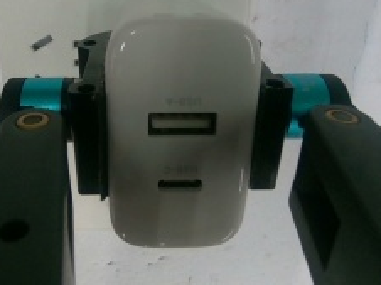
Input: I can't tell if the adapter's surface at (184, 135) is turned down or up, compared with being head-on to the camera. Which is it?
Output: Down.
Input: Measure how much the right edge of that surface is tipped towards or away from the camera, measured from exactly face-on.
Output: Away from the camera by 8 deg.
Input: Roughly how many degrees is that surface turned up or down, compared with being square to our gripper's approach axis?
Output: 0 deg.
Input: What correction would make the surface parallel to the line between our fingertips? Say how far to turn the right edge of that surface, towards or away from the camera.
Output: 0 deg.
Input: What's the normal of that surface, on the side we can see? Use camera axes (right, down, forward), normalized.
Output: (0.14, 0.45, -0.88)
